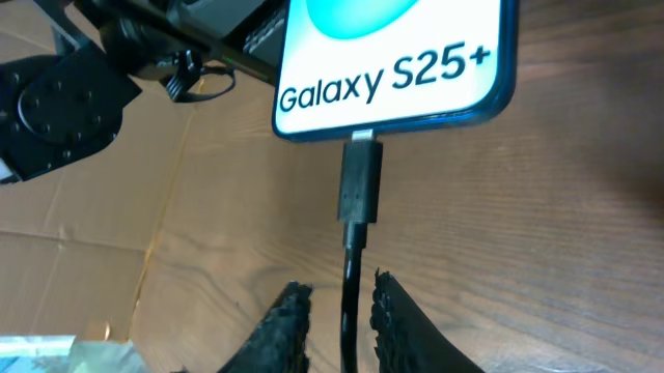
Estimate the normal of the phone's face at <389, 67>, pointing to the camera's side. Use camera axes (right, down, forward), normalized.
[-0.61, -0.14, -0.78]
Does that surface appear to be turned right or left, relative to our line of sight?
left
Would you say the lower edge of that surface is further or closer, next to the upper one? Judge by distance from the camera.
closer
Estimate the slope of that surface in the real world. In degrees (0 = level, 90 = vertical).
13 deg
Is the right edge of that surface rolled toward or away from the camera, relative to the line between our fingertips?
toward
